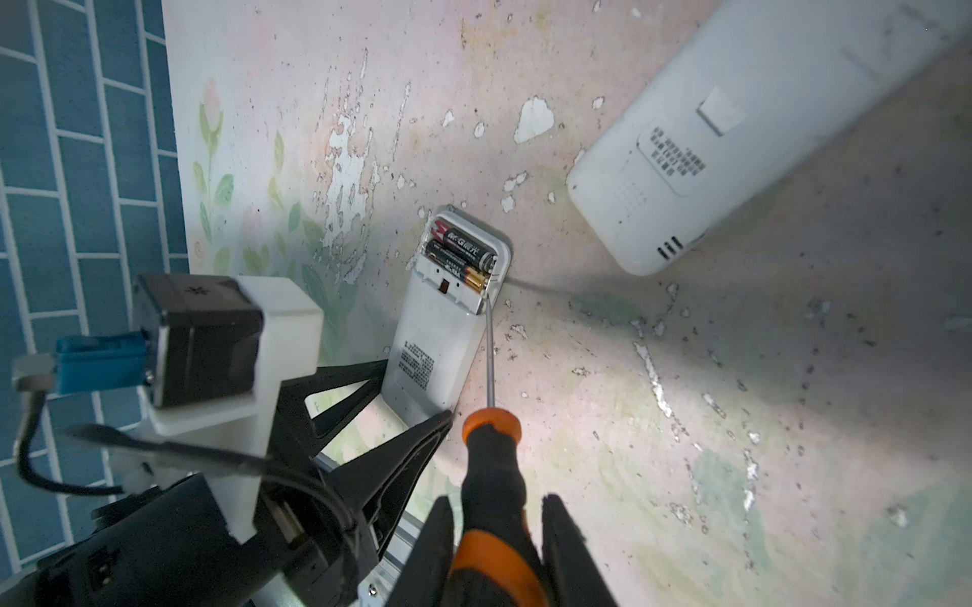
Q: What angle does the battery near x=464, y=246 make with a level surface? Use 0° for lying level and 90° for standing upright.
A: 2°.
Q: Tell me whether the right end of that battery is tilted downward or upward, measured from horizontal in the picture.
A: Downward.
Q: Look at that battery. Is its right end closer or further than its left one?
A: Closer.
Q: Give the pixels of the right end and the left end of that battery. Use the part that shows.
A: x=494, y=266 and x=433, y=225
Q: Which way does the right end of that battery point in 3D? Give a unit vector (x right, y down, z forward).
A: (0.75, 0.52, -0.40)
